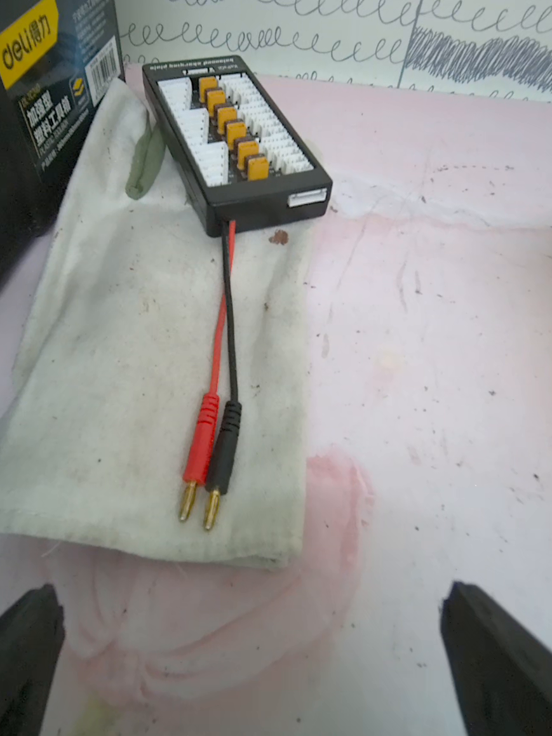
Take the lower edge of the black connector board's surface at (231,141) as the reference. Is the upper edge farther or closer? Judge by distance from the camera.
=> Farther.
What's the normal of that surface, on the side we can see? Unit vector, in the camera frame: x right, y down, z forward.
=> (0.12, -0.57, -0.81)
